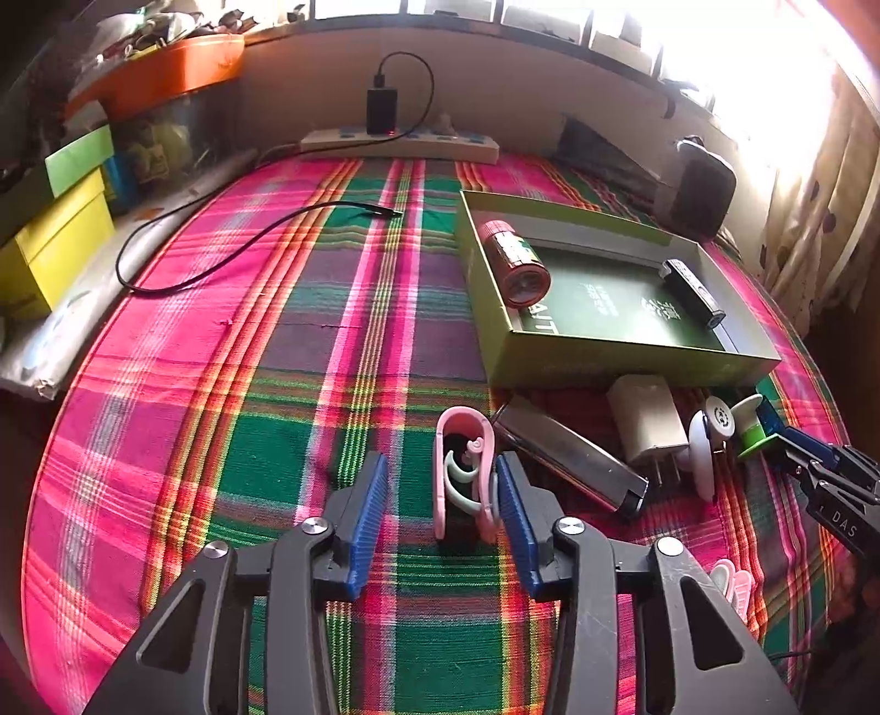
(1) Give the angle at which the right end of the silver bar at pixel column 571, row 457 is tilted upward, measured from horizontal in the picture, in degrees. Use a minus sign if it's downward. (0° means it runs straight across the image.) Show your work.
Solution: Ends: right column 644, row 505; left column 497, row 409
Result: -33
